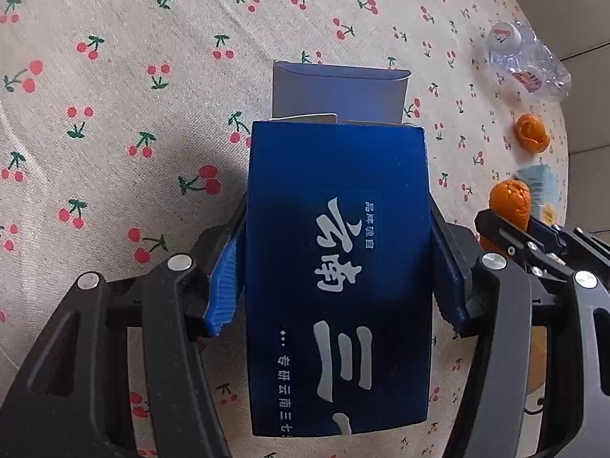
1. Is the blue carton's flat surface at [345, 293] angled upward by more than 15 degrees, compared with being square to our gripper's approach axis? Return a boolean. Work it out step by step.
Normal (right, down, forward): (0.00, -0.07, -1.00)
Fingers: (0.08, -0.57, 0.82)
Result: true
